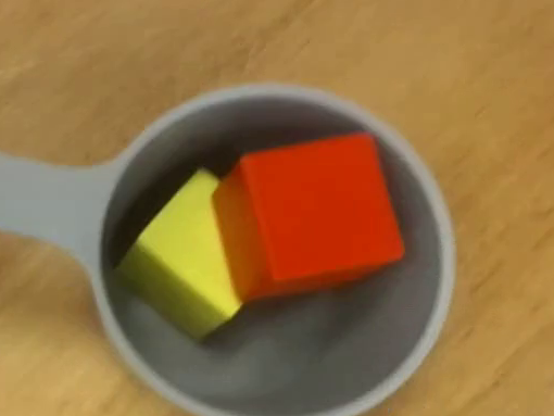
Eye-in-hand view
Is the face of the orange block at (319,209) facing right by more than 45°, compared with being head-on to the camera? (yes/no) No
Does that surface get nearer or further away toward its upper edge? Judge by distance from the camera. Further away
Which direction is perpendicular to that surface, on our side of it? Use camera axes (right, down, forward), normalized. (0.34, -0.23, -0.91)
